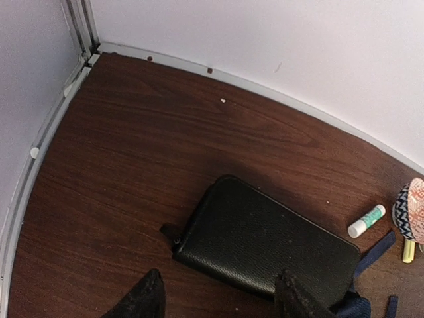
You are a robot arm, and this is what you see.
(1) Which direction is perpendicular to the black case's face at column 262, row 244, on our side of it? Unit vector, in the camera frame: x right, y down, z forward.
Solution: [0.15, -0.28, -0.95]
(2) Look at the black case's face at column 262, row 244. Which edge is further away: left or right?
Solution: right
